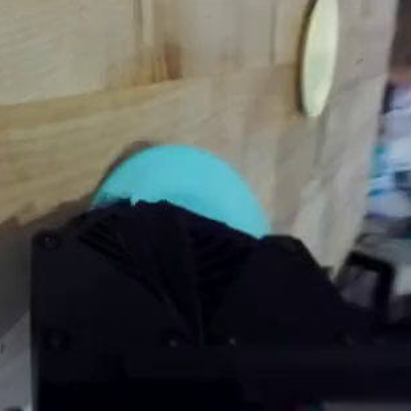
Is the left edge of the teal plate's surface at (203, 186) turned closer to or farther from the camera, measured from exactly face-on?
closer to the camera
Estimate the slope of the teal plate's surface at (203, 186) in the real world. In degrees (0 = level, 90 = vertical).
25°
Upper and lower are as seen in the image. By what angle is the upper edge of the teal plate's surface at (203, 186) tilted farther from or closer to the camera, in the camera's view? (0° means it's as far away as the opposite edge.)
0°
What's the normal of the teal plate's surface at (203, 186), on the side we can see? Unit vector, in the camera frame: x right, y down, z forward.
x=0.72, y=0.04, z=-0.69
